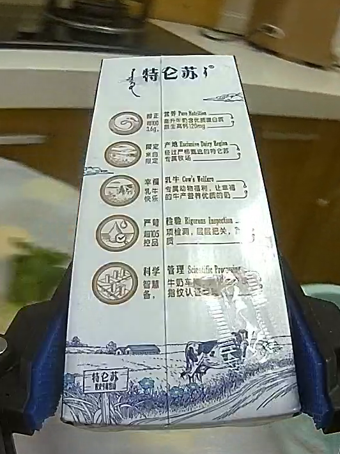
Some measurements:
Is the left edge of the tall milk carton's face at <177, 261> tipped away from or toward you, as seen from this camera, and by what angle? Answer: 0°
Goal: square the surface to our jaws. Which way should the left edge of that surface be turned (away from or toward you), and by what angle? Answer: turn it 1° toward me
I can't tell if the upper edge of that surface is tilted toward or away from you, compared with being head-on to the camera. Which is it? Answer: away
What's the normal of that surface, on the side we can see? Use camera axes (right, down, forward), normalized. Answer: (-0.02, -0.49, -0.87)
